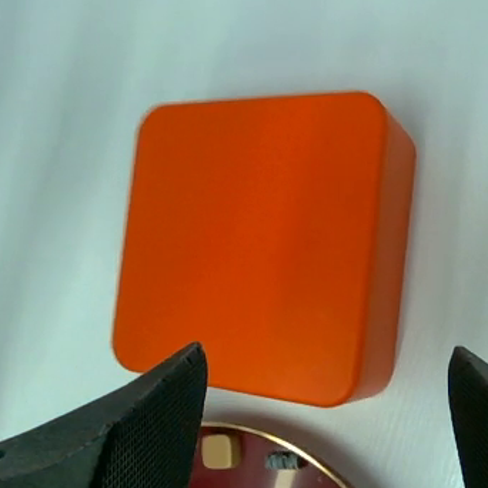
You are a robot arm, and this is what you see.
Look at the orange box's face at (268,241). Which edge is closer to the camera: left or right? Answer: Right.
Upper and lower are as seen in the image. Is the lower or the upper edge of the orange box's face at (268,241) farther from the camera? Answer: Upper.
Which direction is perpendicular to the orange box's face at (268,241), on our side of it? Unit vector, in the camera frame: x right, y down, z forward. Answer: x=-0.53, y=-0.16, z=-0.83
